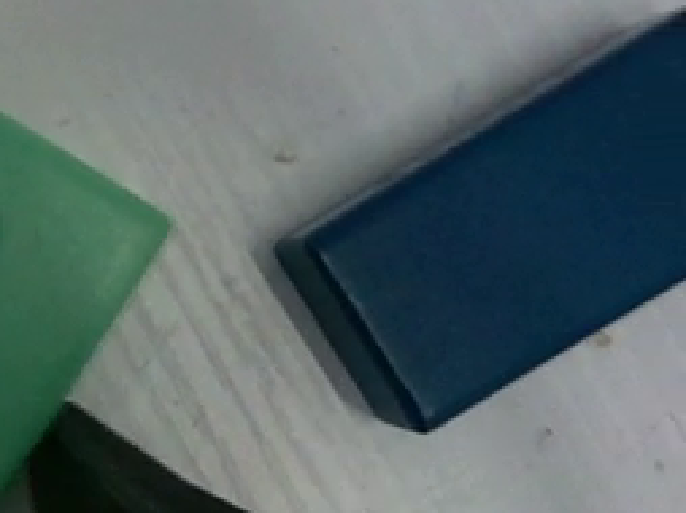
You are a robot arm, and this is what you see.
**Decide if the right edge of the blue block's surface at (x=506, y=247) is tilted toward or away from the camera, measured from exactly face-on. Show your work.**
Normal (right, down, forward): [0.38, -0.04, -0.92]
Result: Away

